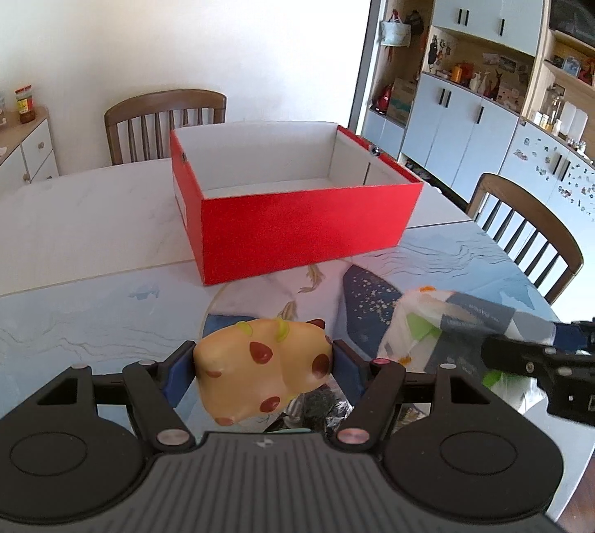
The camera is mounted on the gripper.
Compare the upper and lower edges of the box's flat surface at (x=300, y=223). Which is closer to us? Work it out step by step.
Normal (right, down, forward): [0.42, 0.70, -0.58]
Result: the upper edge
